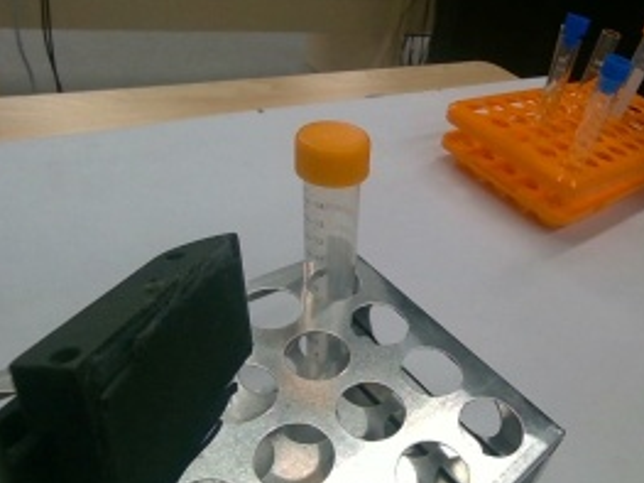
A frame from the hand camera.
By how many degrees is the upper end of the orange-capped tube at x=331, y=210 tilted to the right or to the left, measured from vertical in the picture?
3 degrees right.
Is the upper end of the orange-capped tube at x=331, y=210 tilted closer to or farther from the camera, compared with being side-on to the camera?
Closer.
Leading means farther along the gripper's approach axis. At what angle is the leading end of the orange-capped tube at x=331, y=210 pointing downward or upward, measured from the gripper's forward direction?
73 degrees down.
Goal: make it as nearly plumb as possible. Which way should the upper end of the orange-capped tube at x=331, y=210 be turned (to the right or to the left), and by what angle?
Turn it 4 degrees right.
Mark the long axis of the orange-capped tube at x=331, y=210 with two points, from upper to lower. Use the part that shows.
x=336, y=122 and x=326, y=297
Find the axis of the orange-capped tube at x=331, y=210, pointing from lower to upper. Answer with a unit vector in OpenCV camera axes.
(0.04, -0.81, -0.58)
